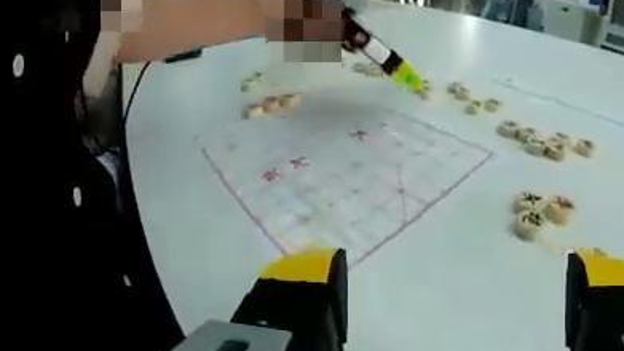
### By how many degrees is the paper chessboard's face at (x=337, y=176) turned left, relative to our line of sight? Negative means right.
7

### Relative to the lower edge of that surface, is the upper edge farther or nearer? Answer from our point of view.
Farther.

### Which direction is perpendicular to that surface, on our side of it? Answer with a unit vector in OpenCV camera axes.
x=-0.11, y=-0.80, z=-0.59

